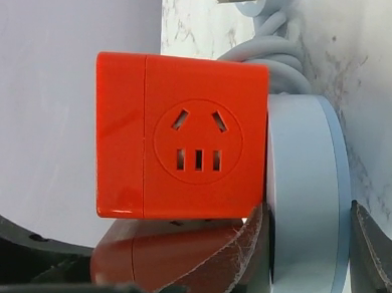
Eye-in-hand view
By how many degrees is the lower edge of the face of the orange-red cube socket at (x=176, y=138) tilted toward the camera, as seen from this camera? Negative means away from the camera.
-8

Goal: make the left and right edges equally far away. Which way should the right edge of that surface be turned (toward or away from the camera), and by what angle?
turn it away from the camera by 6°

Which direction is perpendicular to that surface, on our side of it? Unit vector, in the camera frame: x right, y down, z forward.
[-0.06, 0.15, -0.99]

